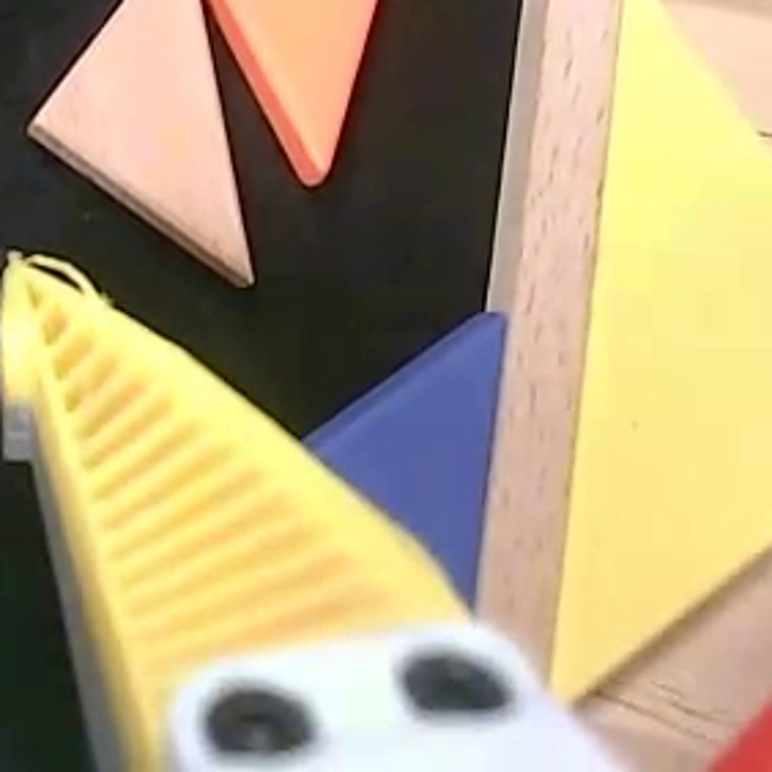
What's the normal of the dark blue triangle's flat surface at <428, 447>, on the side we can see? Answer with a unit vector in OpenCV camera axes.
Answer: (0.35, -0.12, -0.93)
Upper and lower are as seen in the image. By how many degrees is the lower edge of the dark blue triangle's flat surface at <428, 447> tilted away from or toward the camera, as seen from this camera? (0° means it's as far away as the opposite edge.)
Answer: toward by 5°
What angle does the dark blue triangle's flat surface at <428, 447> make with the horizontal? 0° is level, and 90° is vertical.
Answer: 5°
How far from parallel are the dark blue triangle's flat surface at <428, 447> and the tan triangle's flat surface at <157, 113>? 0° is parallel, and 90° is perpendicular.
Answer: 7°
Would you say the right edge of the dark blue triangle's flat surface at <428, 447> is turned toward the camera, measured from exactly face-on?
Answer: no
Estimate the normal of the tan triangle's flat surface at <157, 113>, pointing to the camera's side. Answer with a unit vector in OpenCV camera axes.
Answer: (0.39, -0.01, -0.92)
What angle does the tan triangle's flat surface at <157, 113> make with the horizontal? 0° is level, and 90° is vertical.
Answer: 4°
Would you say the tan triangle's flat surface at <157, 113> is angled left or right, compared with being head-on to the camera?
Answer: right
